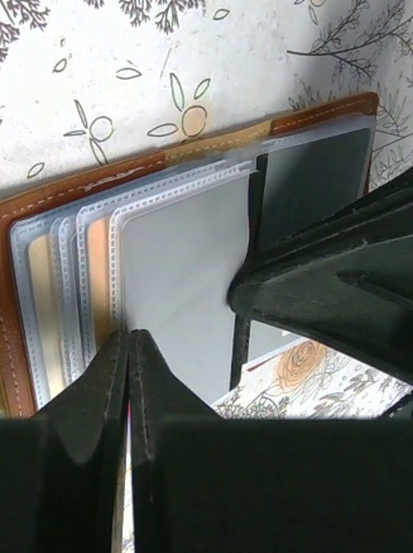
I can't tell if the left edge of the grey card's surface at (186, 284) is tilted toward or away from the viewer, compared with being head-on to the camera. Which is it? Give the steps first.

Normal (right, down, forward): [0.69, 0.39, -0.61]
Result: toward the viewer

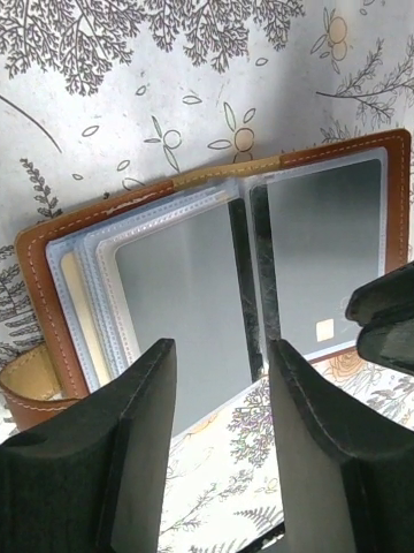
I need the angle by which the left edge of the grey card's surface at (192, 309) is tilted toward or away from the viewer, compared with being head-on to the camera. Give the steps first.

Normal (right, down, forward): [0.56, 0.27, -0.79]
Result: toward the viewer by 34°

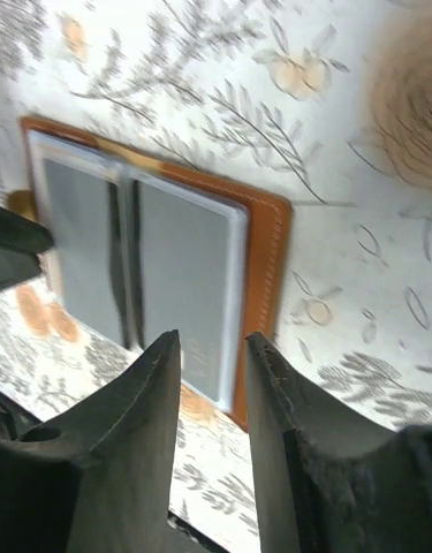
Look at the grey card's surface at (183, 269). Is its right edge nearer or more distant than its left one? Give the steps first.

Normal (right, down, forward): [-0.69, 0.29, -0.66]
Result: nearer

